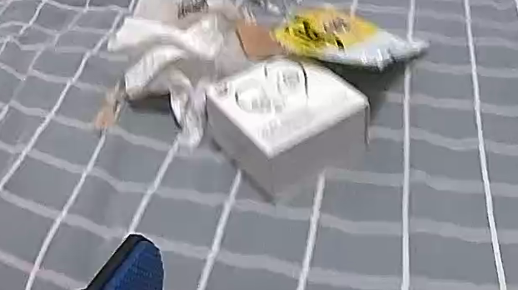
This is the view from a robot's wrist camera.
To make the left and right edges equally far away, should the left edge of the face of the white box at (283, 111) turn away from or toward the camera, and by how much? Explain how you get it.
Normal (right, down, forward): [-0.10, -0.71, -0.70]
Result: Turn it toward the camera by 5 degrees.
